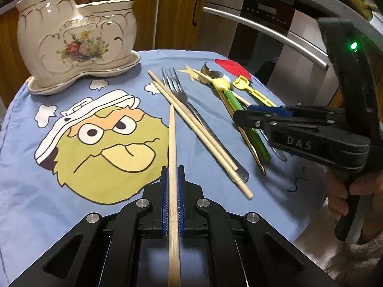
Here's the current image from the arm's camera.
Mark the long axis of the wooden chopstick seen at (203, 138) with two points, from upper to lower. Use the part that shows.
(153, 80) and (251, 198)
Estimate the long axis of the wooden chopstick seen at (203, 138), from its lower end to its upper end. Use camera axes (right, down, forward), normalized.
(-0.54, -0.71, 0.45)
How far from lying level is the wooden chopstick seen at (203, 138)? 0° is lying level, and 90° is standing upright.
2°
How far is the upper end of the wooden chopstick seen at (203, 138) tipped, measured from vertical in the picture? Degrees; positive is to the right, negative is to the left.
-40
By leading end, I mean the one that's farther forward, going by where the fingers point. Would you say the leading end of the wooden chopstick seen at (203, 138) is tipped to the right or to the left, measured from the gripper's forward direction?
to the left
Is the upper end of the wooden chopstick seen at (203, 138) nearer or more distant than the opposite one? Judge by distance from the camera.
more distant
